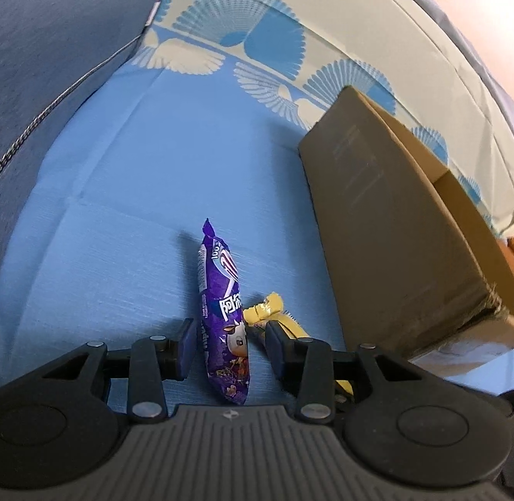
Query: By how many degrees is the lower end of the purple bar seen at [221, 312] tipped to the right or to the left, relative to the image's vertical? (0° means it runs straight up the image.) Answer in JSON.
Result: {"direction": "right", "degrees": 6}
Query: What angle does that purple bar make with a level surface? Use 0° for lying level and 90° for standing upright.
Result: 4 degrees
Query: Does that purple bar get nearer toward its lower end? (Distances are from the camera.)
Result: yes
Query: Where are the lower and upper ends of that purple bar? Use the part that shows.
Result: [232, 406] and [211, 218]
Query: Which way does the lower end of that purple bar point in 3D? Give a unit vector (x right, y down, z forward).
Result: x=0.16, y=0.86, z=-0.48
